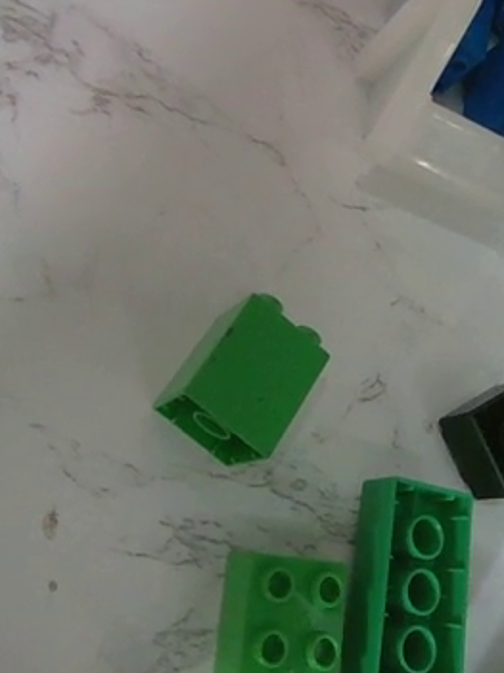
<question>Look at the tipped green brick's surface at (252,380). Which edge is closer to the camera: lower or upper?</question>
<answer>The lower edge.</answer>
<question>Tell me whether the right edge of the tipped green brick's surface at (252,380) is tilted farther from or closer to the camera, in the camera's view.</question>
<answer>Farther from the camera.</answer>
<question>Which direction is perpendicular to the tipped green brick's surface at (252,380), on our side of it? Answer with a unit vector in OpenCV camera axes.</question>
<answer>[0.39, -0.21, -0.90]</answer>
